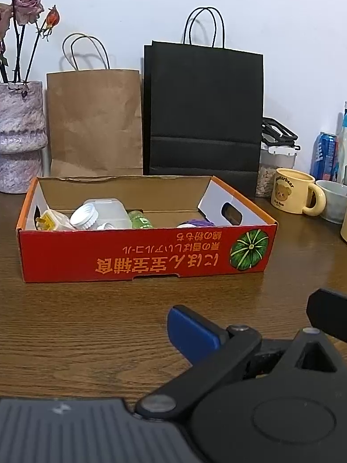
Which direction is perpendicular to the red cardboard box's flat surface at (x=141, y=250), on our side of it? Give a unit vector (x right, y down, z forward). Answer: x=0.29, y=0.46, z=-0.84
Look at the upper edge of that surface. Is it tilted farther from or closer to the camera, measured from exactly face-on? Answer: closer
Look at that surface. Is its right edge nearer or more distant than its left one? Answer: more distant
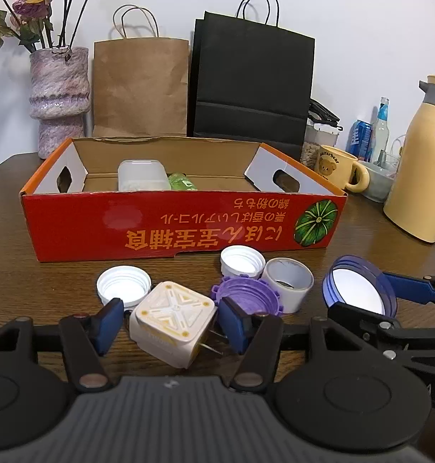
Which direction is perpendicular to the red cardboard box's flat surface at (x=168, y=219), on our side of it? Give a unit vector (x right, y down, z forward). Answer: x=0.30, y=0.57, z=-0.77
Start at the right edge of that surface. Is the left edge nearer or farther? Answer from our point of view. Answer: nearer
